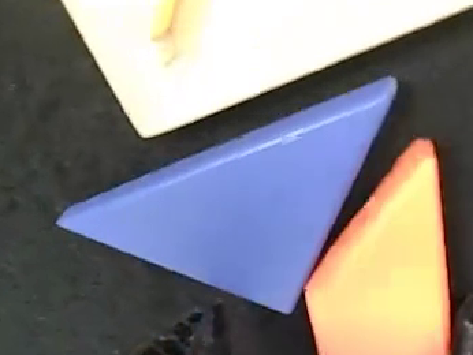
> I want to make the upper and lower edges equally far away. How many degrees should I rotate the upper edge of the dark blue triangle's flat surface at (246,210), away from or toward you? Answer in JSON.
{"turn": "away", "degrees": 26}
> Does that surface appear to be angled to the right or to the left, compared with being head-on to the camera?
left
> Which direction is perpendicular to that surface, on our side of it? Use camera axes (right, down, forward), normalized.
(-0.22, 0.39, -0.90)
